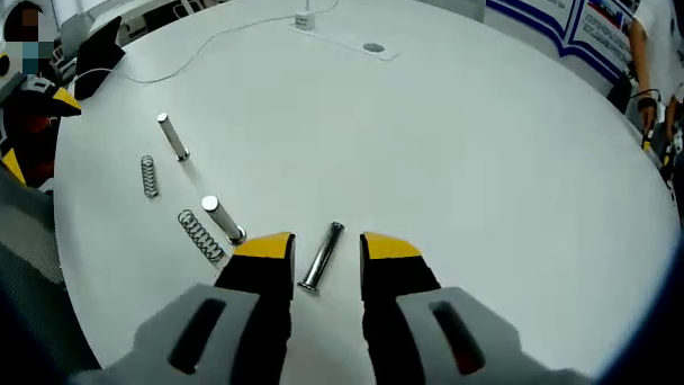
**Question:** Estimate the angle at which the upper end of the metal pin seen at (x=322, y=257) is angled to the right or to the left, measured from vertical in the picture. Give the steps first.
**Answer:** Ends: upper (x=338, y=222); lower (x=306, y=291)
Result: Right by 25°

